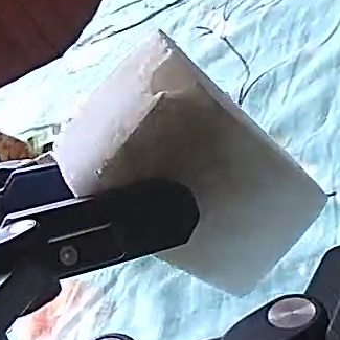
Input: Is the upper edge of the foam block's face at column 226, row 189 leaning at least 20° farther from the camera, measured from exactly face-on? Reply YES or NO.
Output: NO
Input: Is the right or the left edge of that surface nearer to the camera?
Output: The left edge
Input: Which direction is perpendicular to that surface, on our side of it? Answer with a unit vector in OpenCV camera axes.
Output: x=0.22, y=0.56, z=-0.80
